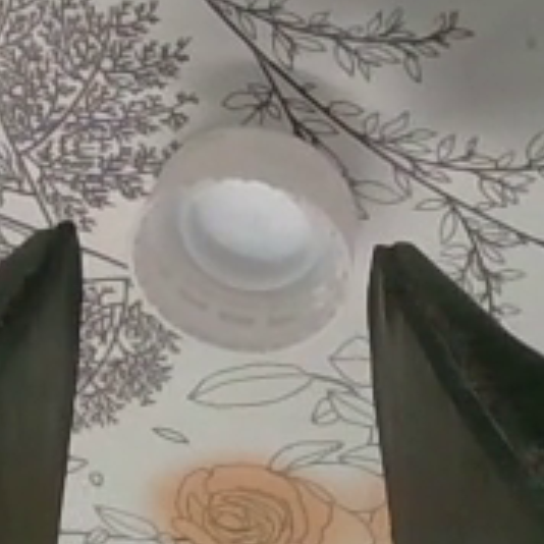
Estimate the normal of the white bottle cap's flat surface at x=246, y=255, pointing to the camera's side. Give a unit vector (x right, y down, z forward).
x=-0.04, y=0.27, z=-0.96
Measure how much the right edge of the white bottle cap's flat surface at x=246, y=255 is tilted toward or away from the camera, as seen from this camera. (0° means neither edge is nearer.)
toward the camera by 4 degrees
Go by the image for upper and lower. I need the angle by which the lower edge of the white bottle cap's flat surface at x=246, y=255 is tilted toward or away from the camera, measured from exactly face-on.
away from the camera by 15 degrees
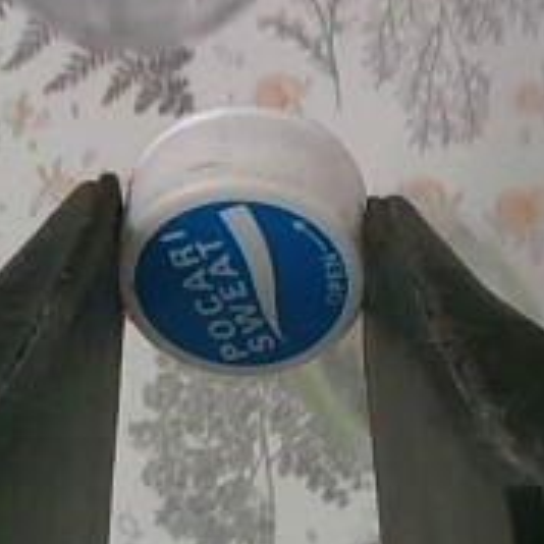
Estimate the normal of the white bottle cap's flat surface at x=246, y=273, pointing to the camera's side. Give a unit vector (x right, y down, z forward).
x=0.00, y=0.62, z=-0.79
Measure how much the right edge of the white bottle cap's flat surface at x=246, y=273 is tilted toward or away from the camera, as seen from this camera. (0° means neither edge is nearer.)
toward the camera by 1 degree
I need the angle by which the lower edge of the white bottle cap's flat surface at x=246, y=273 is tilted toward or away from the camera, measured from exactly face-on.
away from the camera by 38 degrees
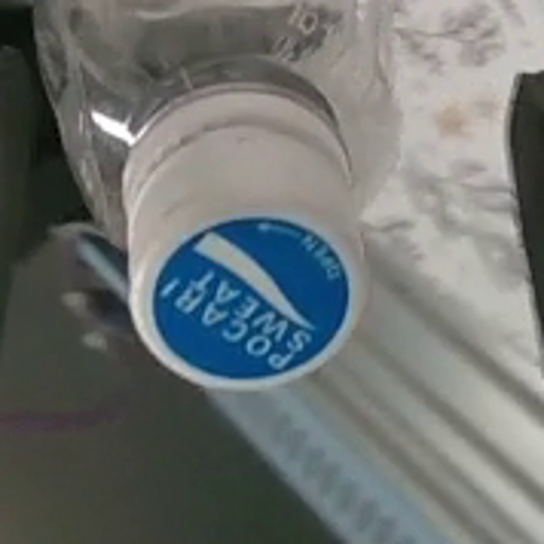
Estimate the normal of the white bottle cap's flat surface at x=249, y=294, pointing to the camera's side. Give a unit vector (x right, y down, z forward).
x=0.06, y=0.58, z=-0.82
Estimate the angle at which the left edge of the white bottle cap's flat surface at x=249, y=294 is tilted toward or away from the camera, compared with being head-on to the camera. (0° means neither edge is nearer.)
toward the camera by 3 degrees
